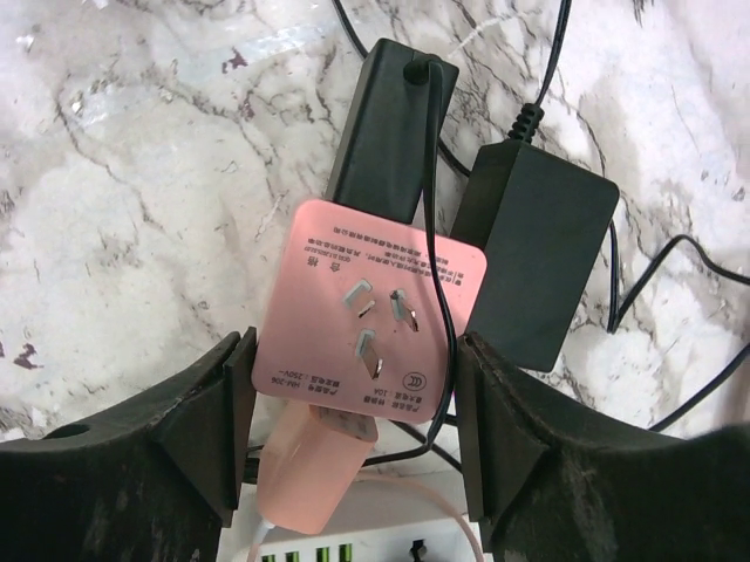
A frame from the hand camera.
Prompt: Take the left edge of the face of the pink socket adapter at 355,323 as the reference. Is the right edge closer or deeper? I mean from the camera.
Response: deeper

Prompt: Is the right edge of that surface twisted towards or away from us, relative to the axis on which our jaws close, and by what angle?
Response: away by 11°

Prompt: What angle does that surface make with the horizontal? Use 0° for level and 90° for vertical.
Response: 3°

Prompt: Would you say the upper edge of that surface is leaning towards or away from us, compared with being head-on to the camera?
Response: towards

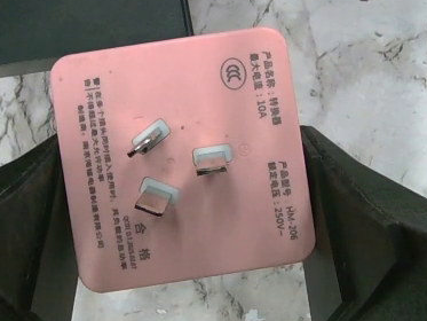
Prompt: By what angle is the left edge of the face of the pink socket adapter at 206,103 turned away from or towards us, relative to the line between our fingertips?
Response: 0°

